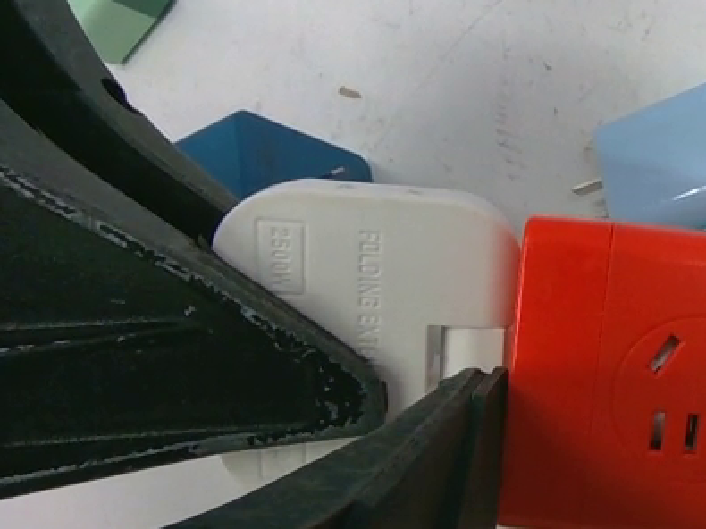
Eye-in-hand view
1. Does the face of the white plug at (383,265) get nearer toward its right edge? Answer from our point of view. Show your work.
Normal (right, down, forward): [-0.19, 0.19, -0.96]
Result: Yep
